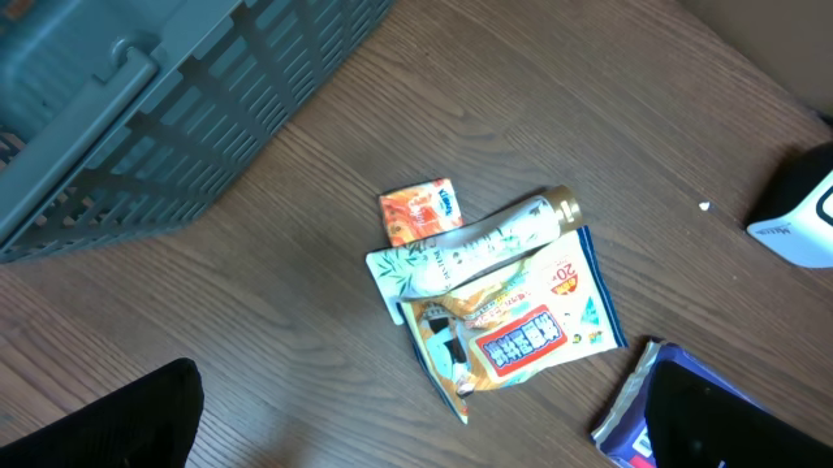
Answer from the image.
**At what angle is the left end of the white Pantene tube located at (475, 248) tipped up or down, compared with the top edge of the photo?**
Down by 23 degrees

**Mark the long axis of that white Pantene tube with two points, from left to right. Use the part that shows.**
(378, 290) and (577, 204)

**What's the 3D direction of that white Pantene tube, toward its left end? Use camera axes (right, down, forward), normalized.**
[-0.92, 0.40, 0.05]

